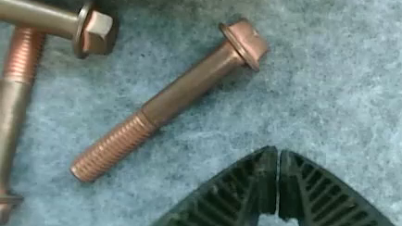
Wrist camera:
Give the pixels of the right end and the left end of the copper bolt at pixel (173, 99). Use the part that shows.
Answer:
(257, 31) and (77, 178)
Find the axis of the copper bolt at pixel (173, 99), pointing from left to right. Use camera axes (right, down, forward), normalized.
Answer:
x=0.75, y=-0.63, z=-0.19
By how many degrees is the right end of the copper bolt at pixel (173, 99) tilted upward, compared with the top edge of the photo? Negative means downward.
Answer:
39
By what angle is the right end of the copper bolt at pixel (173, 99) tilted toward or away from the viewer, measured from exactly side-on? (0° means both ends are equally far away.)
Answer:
toward the viewer by 13 degrees
